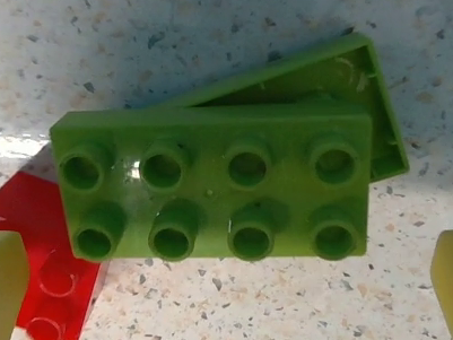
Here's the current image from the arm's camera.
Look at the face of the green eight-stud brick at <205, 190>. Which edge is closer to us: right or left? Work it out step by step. Normal (right, down, forward): [-0.10, 0.47, -0.88]
Result: the right edge
